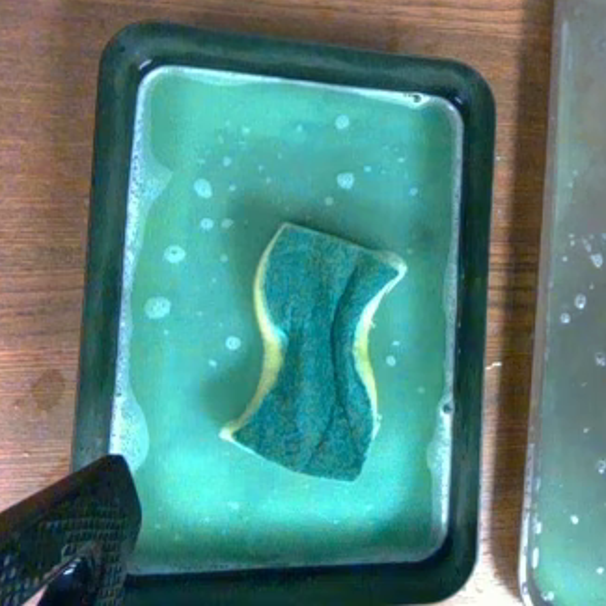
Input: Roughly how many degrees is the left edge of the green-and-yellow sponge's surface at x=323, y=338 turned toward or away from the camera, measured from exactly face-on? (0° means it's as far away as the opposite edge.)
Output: toward by 5 degrees
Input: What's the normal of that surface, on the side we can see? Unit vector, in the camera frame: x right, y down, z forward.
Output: (0.06, -0.01, -1.00)
